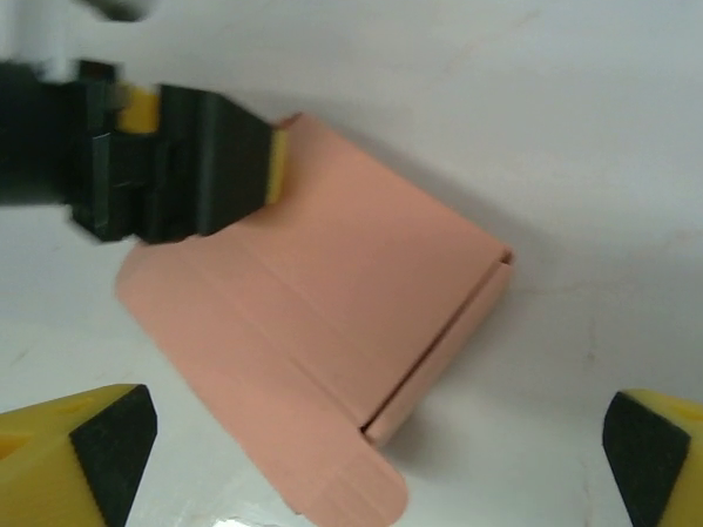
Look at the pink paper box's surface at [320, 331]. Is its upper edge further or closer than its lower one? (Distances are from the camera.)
further
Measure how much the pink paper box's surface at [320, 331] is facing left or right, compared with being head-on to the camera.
left by 15 deg
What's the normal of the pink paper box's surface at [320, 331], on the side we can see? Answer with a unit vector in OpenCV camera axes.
(-0.20, -0.29, -0.94)
